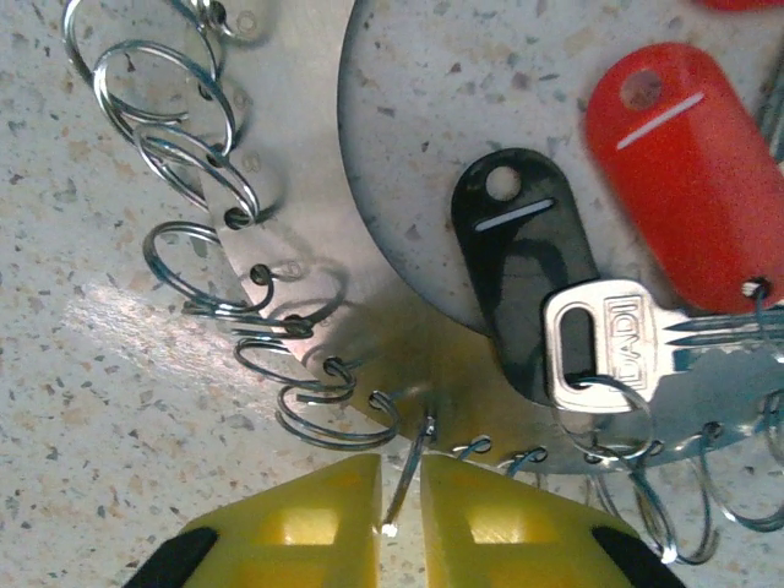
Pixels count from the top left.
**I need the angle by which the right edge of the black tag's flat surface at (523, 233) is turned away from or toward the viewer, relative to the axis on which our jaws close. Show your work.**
Normal (right, down, forward): x=-0.09, y=0.12, z=-0.99
Line between the fingertips: x=1.00, y=-0.01, z=-0.01
Result: Toward the viewer by 4°

